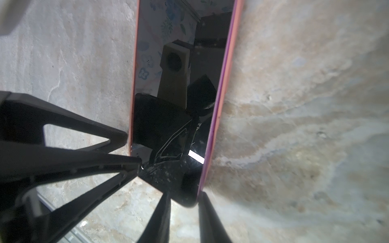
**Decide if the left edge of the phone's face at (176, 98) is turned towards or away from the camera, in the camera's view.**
Away.

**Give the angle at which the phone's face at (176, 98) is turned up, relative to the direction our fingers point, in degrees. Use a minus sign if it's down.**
19

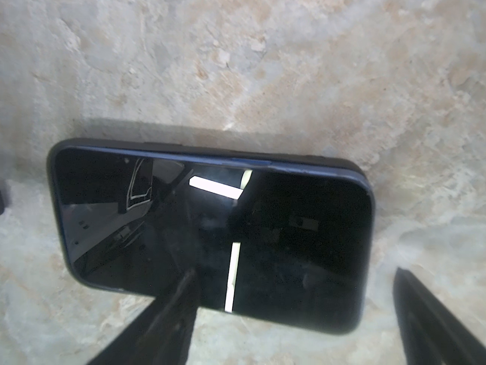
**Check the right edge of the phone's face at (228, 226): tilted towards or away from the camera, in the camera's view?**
Towards.

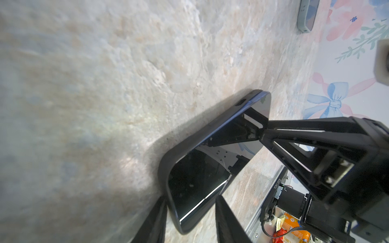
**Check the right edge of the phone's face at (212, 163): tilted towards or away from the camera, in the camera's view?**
Away.

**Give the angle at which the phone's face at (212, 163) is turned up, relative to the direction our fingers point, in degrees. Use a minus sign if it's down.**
11

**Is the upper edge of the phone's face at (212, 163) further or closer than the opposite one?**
Closer.

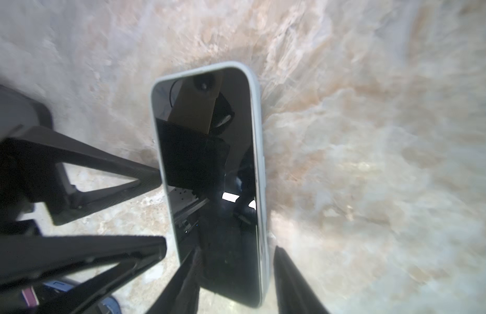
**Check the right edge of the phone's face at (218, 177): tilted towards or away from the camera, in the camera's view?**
Towards.

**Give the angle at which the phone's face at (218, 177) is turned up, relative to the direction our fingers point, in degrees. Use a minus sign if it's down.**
12

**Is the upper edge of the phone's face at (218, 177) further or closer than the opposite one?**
Closer.

